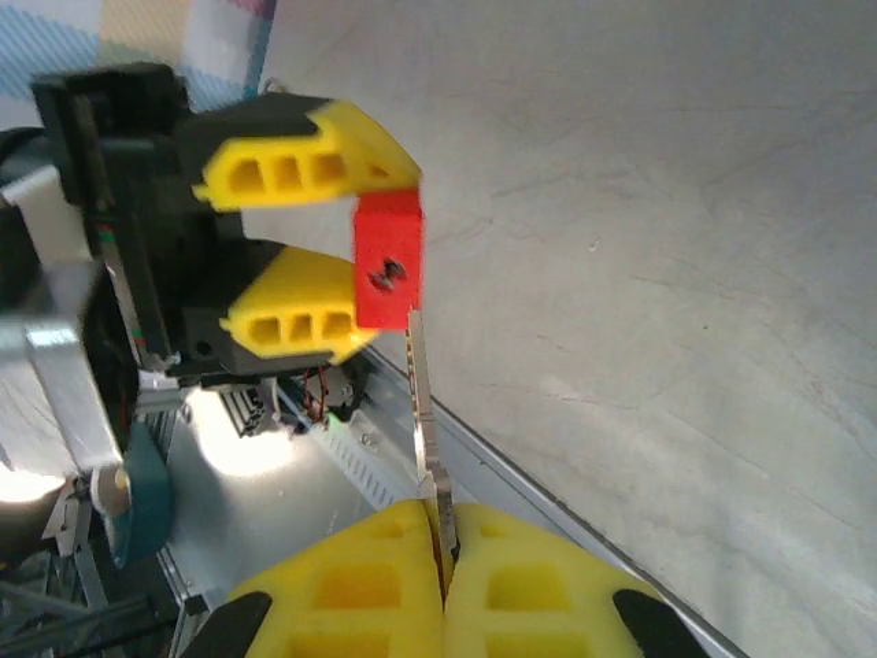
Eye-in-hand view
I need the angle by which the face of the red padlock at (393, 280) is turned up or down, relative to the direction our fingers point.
Down by 4°
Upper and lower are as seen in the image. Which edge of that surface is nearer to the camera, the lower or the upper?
Upper
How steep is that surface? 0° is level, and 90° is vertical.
53°
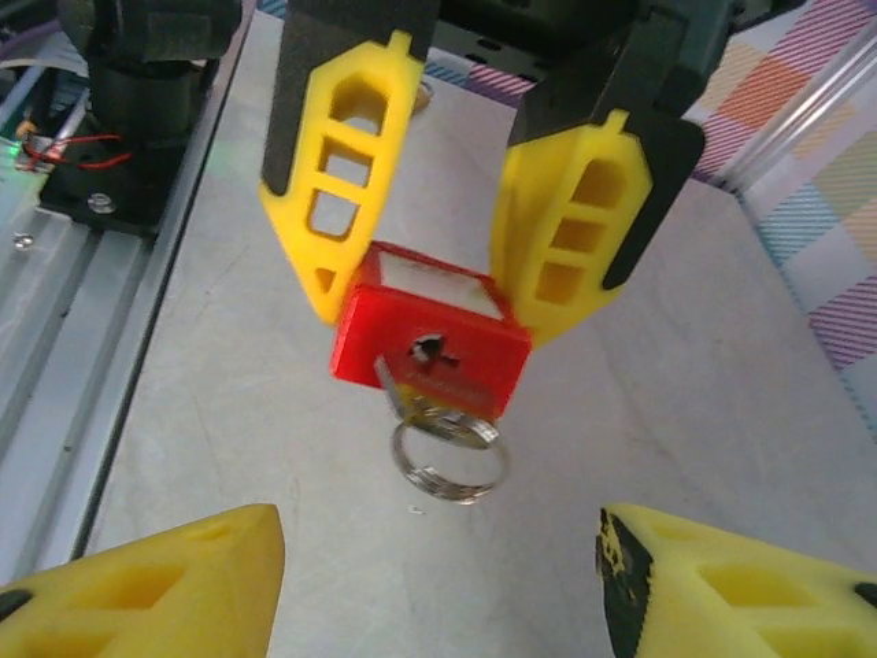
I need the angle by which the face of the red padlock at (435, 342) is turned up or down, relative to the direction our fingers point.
Up by 4°
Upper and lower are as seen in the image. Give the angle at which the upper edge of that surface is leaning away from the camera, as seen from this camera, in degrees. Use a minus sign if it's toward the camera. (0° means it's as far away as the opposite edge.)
-24
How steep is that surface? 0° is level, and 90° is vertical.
60°
